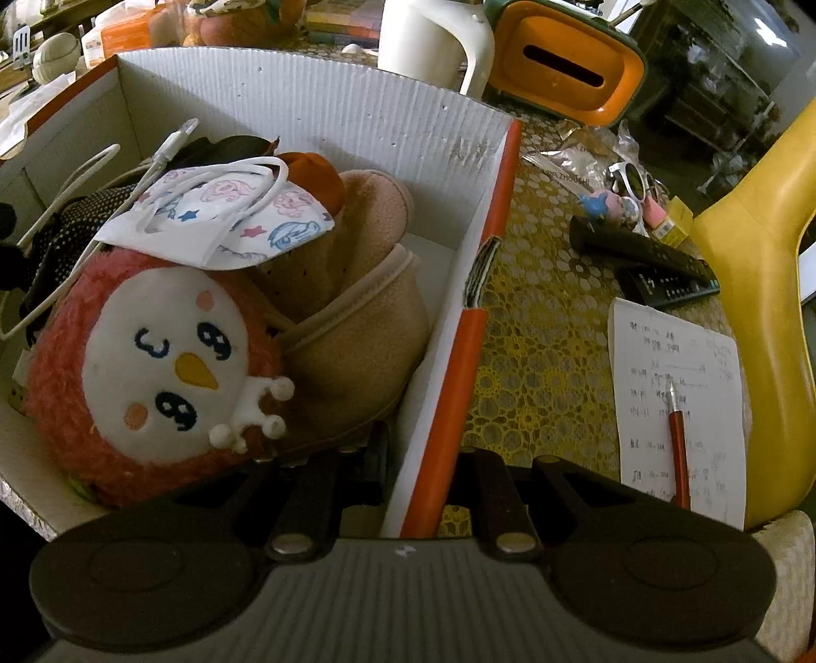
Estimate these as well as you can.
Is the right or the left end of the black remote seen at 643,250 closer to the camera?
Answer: Left
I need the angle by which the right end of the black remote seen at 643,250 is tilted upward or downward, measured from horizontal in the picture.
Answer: Down by 17 degrees
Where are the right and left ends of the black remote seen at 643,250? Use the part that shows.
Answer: 715,275 and 569,229
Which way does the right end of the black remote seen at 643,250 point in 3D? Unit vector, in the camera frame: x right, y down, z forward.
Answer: x=0.99, y=0.10, z=0.14
